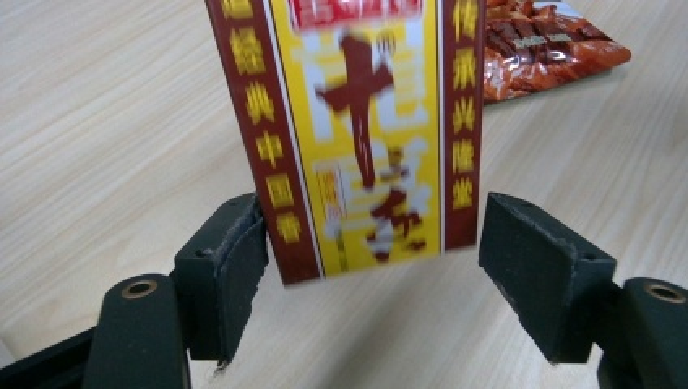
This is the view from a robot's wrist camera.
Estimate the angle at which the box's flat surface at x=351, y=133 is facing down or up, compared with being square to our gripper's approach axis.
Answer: 4° down.
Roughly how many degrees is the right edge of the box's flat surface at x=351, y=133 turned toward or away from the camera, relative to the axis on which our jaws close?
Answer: 5° away.
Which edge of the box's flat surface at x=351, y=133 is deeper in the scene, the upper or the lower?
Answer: Lower.
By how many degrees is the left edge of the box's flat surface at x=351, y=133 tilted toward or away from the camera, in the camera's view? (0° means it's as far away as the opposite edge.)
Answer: 6° toward.
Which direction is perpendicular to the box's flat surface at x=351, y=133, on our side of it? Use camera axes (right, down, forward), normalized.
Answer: x=0.08, y=0.36, z=-0.93
